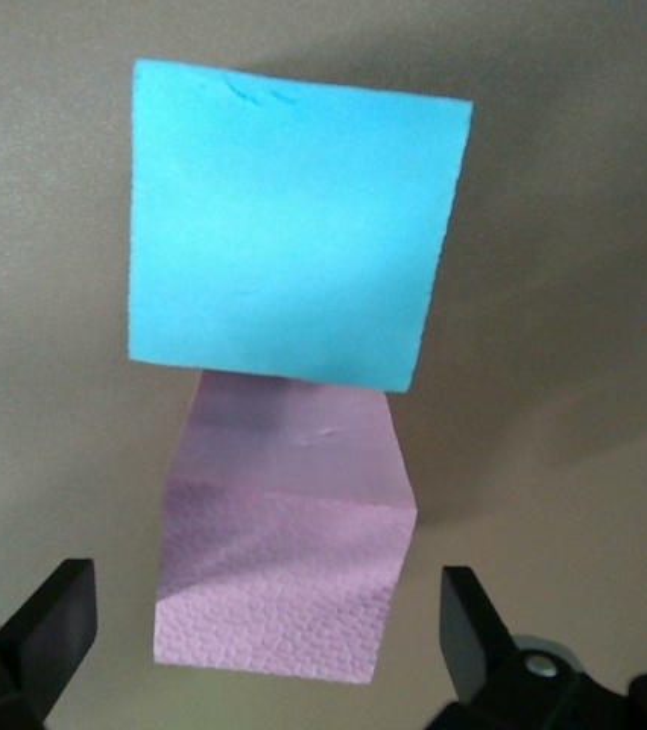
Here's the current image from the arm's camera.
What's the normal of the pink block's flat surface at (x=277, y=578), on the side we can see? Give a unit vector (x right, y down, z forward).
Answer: (0.03, 0.36, -0.93)
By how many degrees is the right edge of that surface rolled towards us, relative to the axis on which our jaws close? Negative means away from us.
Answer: 0
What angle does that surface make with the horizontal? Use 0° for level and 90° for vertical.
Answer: 3°
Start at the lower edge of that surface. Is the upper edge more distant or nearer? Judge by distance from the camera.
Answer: nearer
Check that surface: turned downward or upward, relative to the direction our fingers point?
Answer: down
